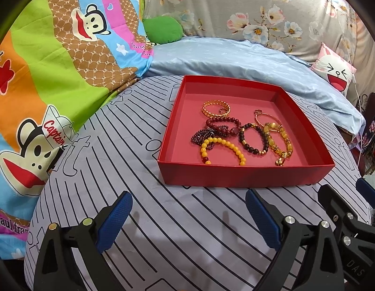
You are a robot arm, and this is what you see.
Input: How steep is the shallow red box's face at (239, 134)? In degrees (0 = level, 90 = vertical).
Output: 0°
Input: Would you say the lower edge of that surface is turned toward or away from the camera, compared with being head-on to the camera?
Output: toward the camera
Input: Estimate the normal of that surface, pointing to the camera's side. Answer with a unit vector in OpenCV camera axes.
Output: x=-0.03, y=-0.68, z=-0.73
